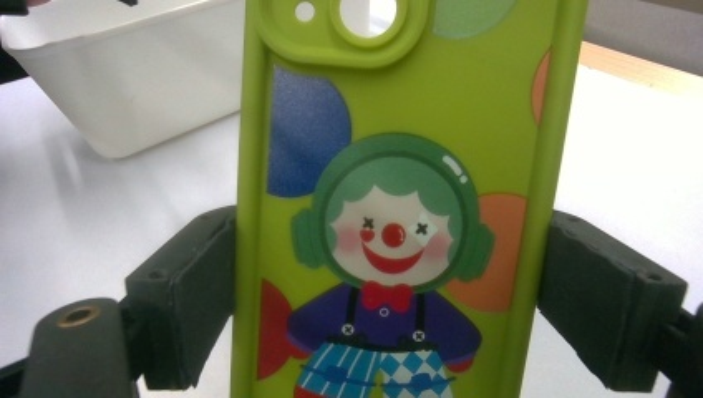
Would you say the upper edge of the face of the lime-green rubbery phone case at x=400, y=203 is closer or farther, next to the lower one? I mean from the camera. Closer.
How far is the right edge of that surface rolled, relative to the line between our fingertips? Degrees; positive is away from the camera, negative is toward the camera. -2
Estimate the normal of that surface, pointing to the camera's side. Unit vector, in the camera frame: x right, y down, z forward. (-0.02, 0.20, -0.98)
